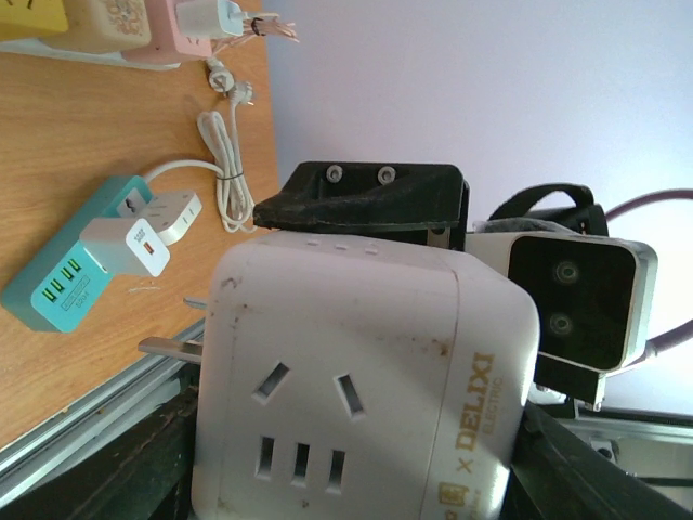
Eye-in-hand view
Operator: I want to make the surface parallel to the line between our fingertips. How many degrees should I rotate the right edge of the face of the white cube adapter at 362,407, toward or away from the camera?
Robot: turn it away from the camera by 5°
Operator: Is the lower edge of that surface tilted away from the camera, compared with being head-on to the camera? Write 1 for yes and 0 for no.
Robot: 1
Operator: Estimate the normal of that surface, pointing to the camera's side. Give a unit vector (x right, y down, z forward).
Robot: (-0.09, 0.10, -0.99)
